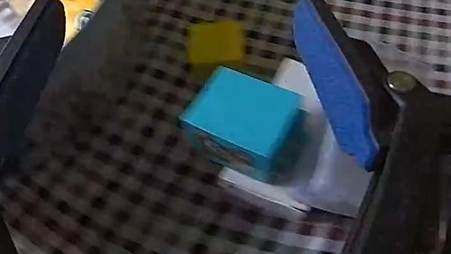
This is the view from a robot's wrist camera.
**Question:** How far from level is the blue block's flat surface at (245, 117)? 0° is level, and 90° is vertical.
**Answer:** 3 degrees

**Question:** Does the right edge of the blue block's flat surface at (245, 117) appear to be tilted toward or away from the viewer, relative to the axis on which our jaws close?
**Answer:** toward

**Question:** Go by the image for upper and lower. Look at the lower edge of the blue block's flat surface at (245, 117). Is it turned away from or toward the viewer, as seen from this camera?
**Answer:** toward

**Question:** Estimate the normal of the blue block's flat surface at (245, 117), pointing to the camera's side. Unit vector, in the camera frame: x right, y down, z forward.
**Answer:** x=-0.10, y=-0.44, z=-0.89

